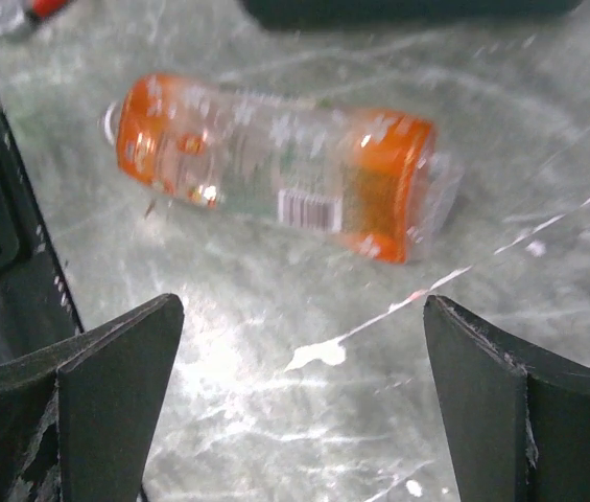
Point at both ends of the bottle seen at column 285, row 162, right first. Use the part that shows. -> column 452, row 204 and column 103, row 118
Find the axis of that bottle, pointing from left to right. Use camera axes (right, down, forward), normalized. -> (0.90, 0.28, -0.33)
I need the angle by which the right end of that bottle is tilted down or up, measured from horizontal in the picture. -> 14° down
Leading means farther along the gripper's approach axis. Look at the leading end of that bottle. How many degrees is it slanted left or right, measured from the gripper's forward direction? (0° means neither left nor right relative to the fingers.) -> 67° left
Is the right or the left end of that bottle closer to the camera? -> right
